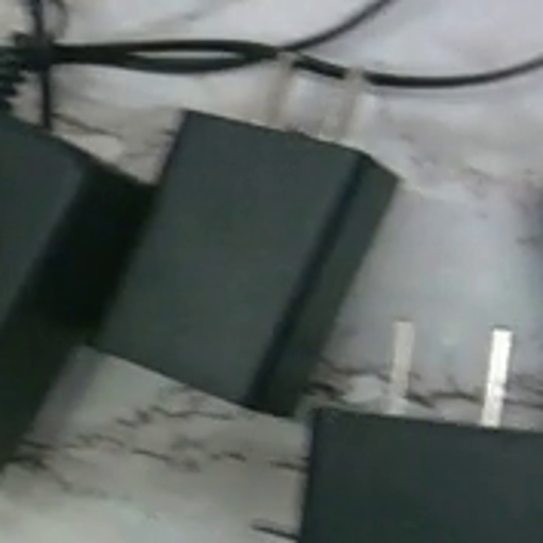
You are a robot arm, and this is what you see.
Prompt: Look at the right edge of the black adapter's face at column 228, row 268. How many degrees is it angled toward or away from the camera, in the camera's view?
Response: toward by 9°

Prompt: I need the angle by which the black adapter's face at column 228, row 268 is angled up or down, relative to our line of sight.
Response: up by 4°

